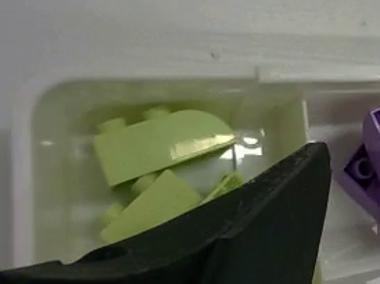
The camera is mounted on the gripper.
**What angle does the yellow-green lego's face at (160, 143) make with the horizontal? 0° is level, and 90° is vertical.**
0 degrees

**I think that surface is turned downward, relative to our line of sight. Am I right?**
no

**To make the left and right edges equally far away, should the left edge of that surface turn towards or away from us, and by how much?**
turn it away from us by 4 degrees

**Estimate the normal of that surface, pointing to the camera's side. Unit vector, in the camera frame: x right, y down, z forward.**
(0.11, -0.14, -0.98)

